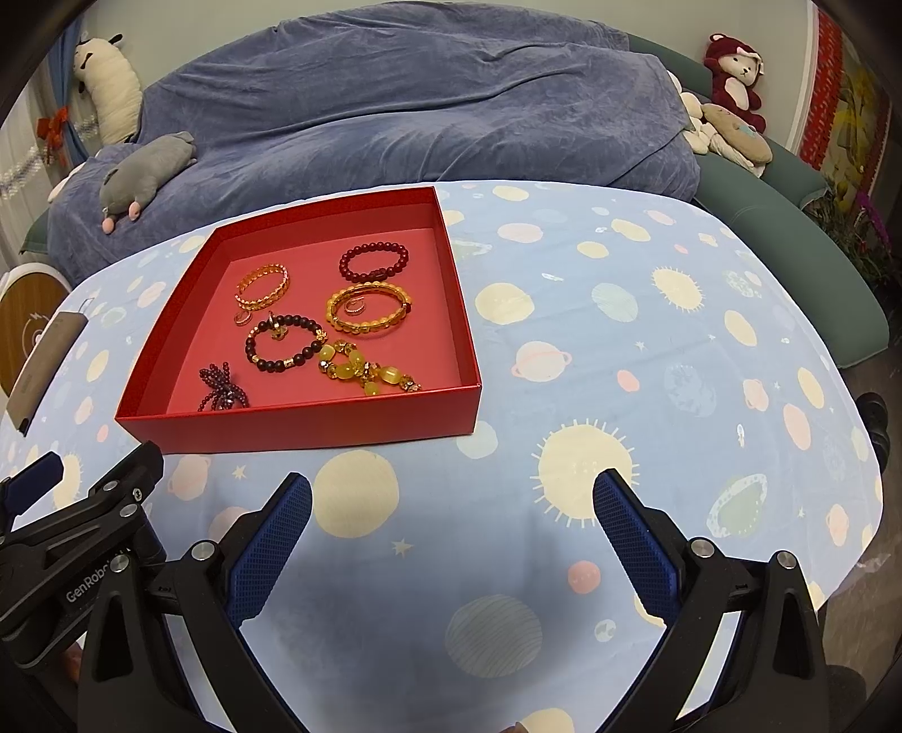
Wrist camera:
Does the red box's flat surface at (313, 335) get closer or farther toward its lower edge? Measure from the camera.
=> Closer.
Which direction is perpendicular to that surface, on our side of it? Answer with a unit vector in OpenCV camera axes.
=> (0.00, -0.60, -0.80)
